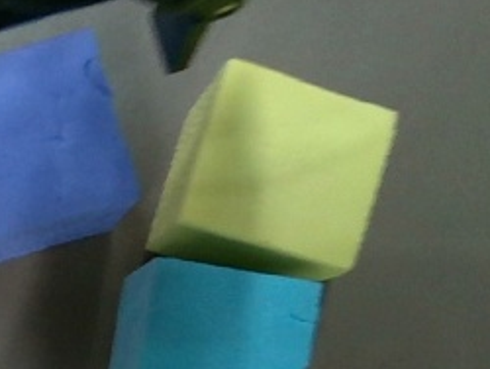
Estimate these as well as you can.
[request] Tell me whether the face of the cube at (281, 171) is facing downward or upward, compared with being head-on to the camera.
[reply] up
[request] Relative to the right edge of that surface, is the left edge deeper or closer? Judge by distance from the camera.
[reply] closer
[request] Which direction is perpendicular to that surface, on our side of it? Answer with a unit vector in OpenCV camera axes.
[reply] (0.30, -0.24, -0.92)
